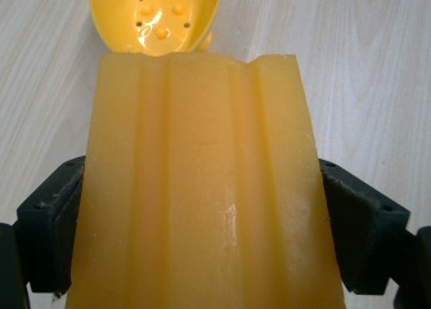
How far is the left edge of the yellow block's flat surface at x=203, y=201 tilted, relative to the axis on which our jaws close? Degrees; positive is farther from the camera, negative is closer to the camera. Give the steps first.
Normal (right, down, forward): x=0.13, y=-0.33, z=-0.94
Line between the fingertips: x=0.99, y=0.00, z=0.16
Result: 1
